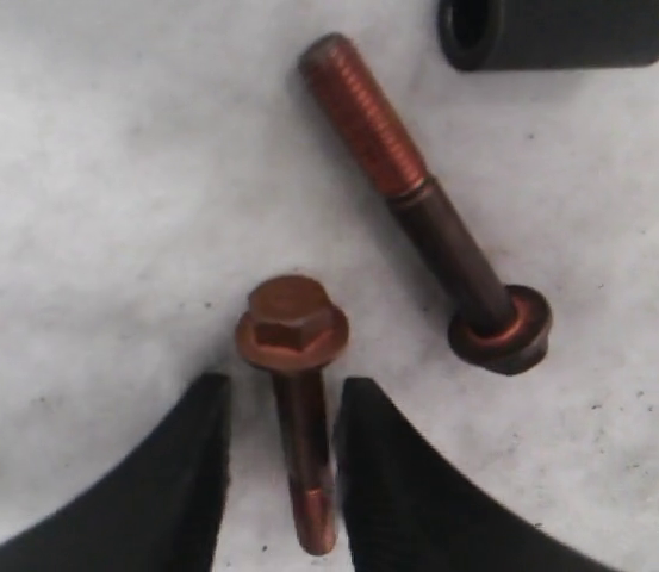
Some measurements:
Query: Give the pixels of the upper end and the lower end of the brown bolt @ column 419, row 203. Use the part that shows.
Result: column 319, row 39 and column 524, row 371
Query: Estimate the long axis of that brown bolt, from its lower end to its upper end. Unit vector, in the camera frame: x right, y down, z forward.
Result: (-0.51, -0.65, -0.56)
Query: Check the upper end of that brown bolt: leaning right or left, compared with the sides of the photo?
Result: Left.
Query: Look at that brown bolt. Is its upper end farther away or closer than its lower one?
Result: Closer.
